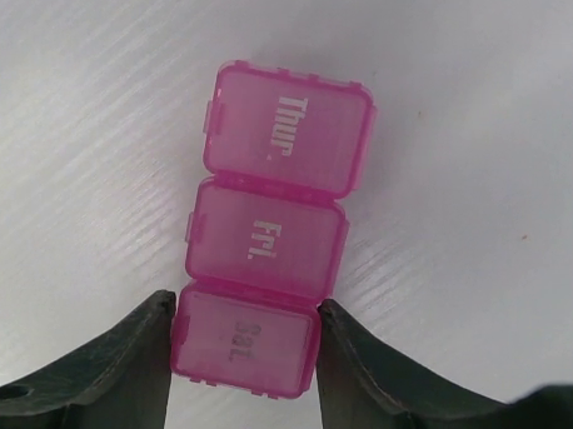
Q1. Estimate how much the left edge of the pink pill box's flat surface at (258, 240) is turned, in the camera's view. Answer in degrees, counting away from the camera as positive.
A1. 4

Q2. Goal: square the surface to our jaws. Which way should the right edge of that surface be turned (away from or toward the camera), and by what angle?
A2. Turn it 5 degrees away from the camera.

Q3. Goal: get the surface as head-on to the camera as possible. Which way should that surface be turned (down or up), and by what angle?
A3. Turn it 12 degrees up.

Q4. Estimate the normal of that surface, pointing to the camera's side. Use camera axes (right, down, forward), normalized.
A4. (-0.02, 0.16, -0.99)

